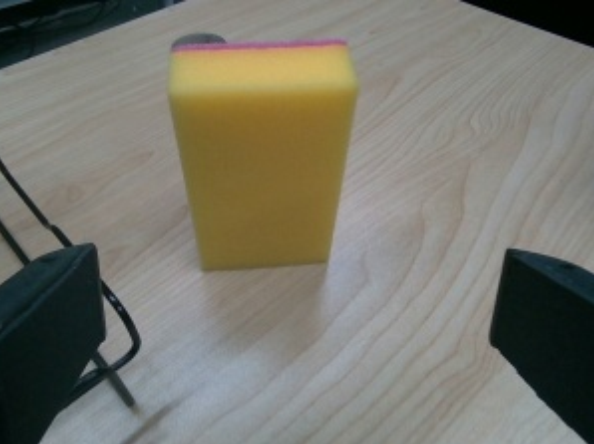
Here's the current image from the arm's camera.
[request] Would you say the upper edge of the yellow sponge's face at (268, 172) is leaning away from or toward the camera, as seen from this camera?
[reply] toward
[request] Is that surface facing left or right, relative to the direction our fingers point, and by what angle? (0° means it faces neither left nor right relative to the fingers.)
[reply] 4 deg right
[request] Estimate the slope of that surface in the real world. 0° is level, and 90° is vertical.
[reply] 89 deg
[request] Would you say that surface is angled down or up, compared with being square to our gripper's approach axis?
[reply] down
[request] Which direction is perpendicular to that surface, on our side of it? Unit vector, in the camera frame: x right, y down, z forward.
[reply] [0.12, 0.75, -0.65]
